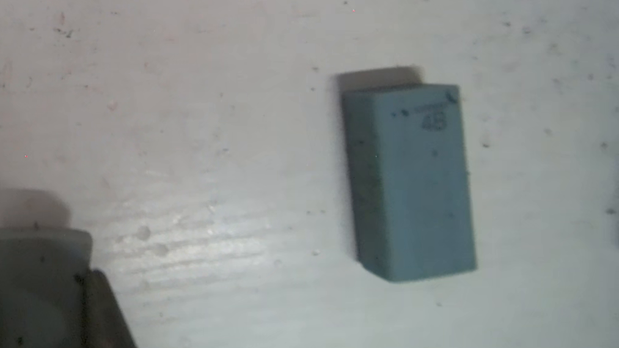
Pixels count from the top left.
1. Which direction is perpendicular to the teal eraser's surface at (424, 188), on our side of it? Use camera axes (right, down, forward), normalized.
[0.60, 0.19, -0.78]
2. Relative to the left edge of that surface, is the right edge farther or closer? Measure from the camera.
Farther.
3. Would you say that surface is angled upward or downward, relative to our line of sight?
Down.
